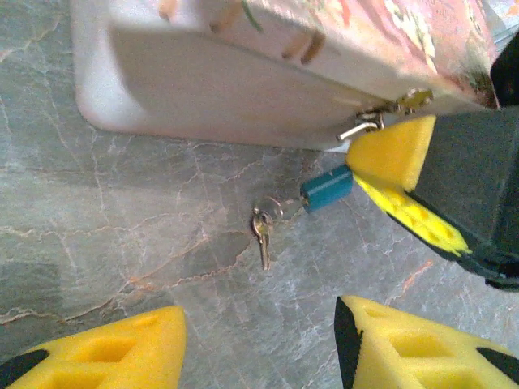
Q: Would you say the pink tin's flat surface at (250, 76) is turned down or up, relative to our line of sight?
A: Down
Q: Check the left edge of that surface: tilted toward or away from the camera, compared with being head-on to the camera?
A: Toward
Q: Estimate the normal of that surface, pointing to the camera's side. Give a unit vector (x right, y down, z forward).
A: [0.14, 0.98, -0.17]
